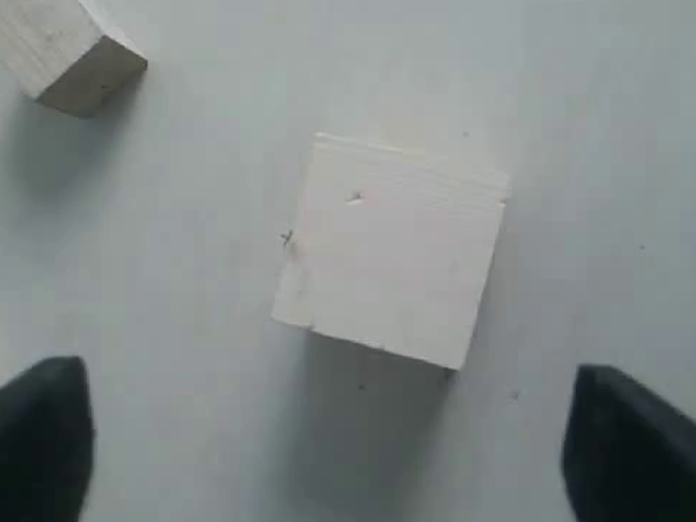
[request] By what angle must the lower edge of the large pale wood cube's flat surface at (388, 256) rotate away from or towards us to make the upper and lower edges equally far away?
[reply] 0 degrees
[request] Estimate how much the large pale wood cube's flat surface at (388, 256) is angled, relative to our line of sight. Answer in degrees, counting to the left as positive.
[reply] 7
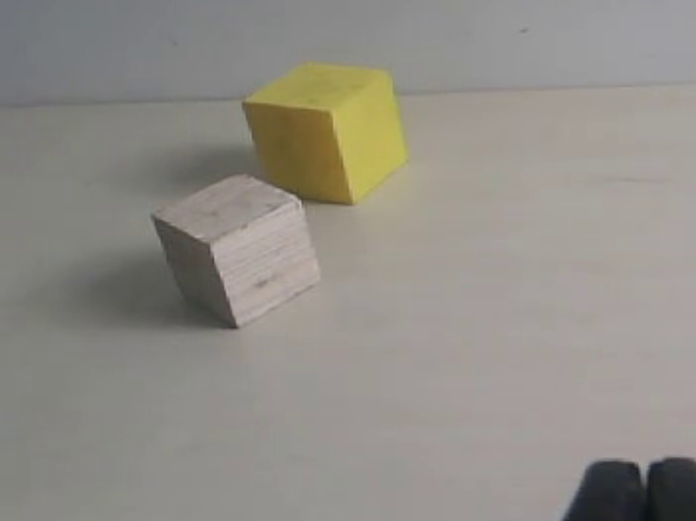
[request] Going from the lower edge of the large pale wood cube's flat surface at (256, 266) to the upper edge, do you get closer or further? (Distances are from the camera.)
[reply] closer
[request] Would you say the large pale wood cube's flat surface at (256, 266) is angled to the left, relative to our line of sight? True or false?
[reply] false
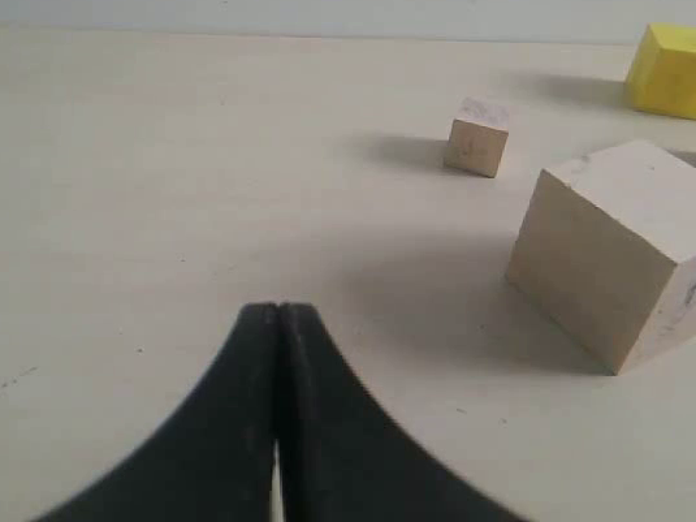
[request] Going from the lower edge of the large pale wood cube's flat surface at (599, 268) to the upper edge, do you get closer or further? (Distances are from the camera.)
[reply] closer
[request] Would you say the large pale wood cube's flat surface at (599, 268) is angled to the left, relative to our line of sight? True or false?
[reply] true
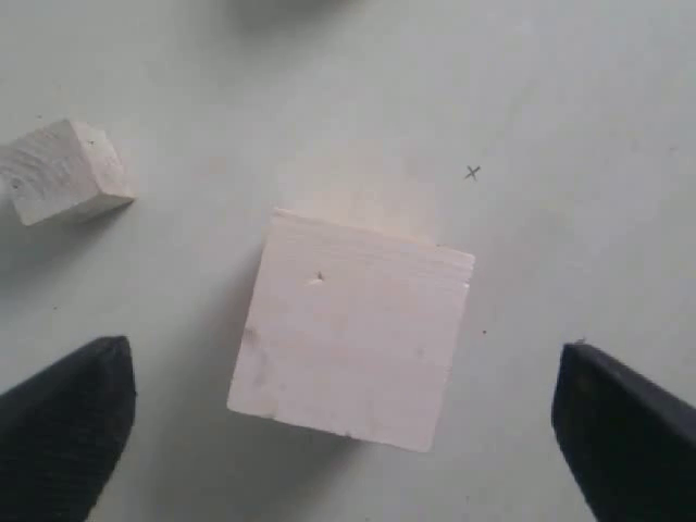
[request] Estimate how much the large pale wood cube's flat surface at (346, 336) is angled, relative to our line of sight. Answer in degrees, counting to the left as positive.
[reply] -1
